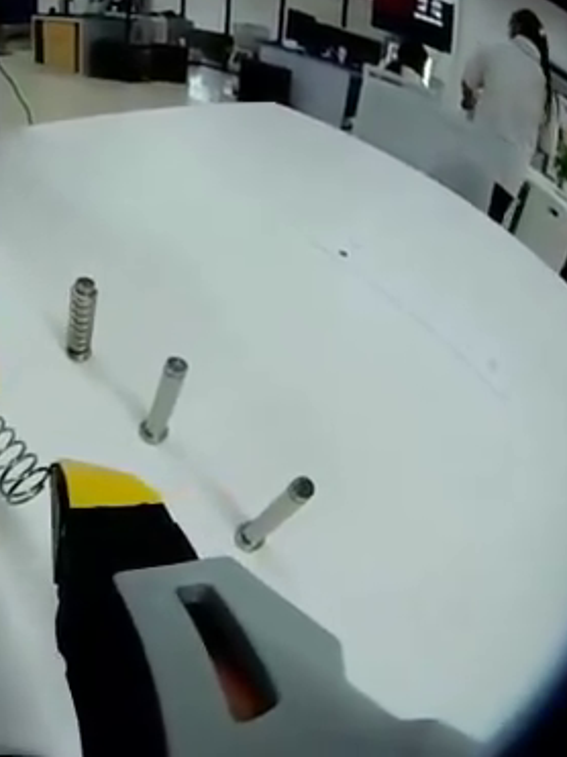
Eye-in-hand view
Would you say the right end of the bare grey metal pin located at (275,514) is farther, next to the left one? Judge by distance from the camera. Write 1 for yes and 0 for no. 0
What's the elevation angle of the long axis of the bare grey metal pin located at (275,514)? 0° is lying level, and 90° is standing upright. 89°
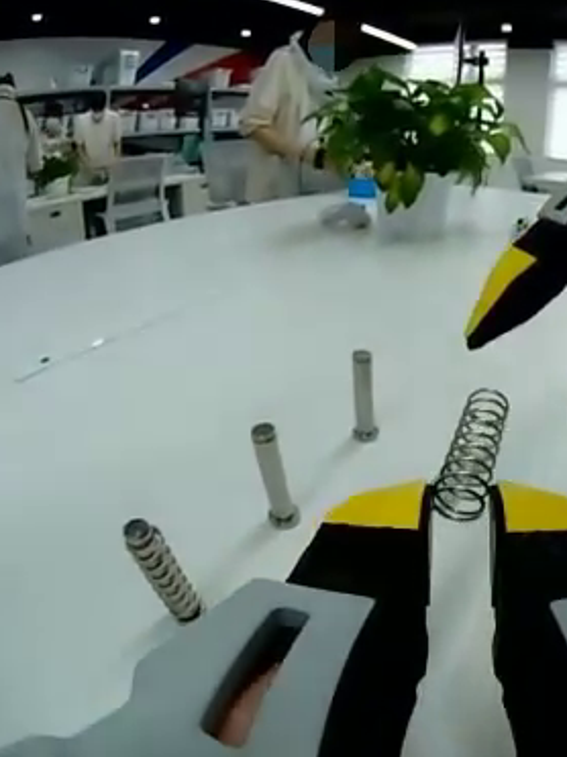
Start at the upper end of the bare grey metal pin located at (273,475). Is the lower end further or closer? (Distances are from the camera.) further
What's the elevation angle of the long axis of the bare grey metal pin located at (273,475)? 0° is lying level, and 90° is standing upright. 89°
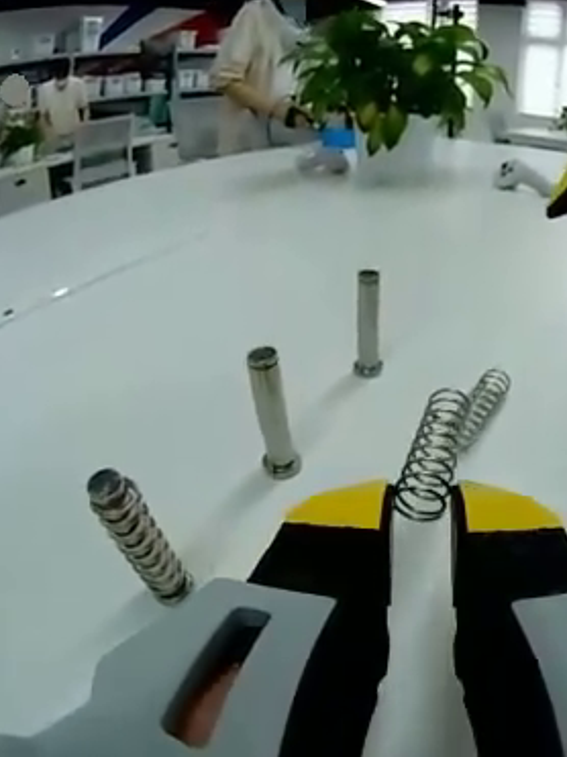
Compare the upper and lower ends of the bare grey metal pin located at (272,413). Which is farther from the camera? the lower end
